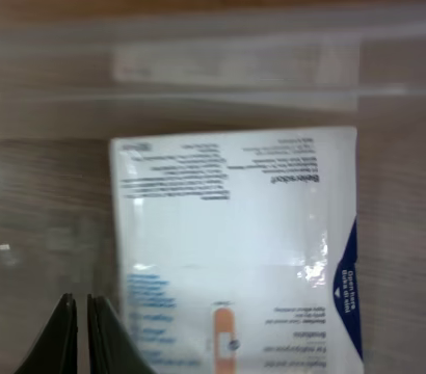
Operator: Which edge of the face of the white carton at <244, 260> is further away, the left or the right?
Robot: the right edge
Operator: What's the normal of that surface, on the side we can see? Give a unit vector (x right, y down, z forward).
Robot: (0.14, -0.01, -0.99)
